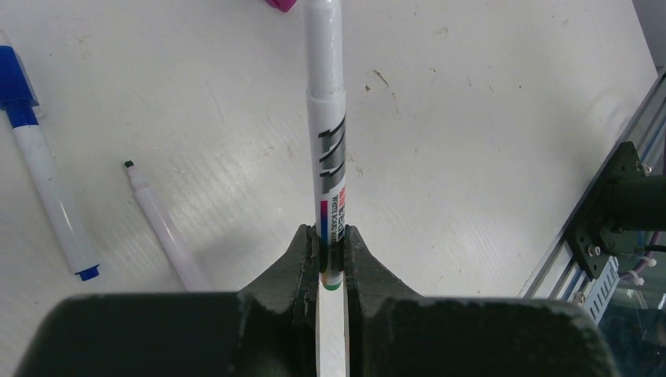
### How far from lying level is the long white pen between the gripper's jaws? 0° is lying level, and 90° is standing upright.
39 degrees

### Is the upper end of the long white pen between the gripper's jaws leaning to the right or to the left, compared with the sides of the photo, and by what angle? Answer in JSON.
{"direction": "left", "degrees": 2}

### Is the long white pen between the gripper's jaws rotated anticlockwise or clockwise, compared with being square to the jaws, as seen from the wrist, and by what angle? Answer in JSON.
{"direction": "none", "degrees": 0}

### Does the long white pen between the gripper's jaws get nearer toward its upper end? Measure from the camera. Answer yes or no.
yes

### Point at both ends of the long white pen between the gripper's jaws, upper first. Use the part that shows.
column 323, row 0 and column 332, row 289

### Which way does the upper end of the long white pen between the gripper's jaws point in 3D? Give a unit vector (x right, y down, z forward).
[-0.02, -0.75, -0.66]

